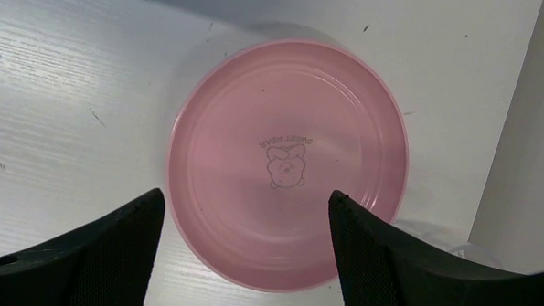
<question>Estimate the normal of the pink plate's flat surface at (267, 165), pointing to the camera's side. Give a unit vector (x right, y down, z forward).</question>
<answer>x=0.28, y=0.14, z=-0.95</answer>
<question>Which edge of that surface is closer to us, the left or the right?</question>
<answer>The left edge</answer>
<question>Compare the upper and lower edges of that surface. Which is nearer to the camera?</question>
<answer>The upper edge</answer>
